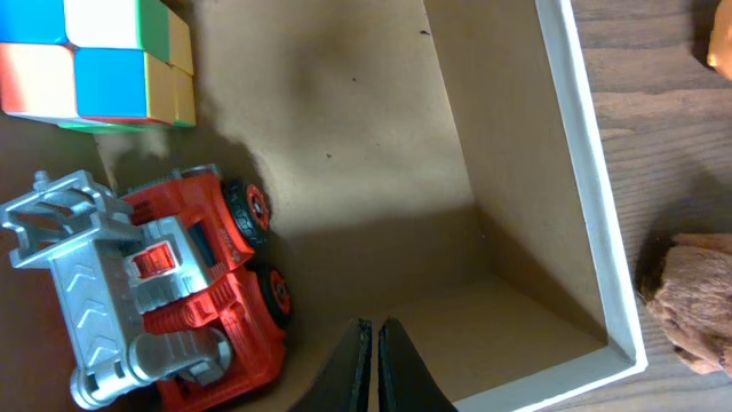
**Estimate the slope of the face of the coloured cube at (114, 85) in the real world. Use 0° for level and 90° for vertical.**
2 degrees.

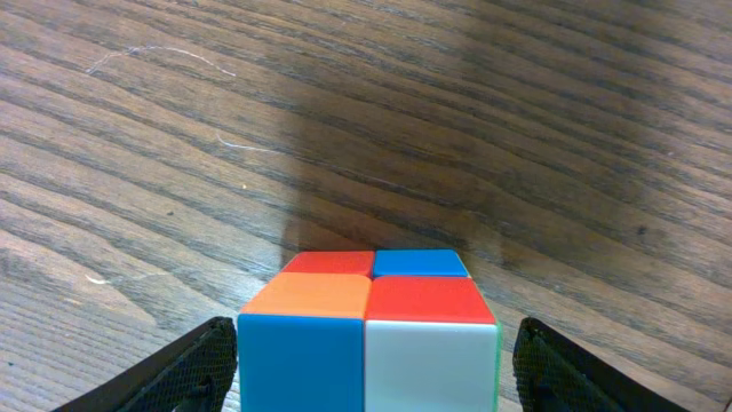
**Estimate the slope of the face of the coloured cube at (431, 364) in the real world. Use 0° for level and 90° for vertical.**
1 degree.

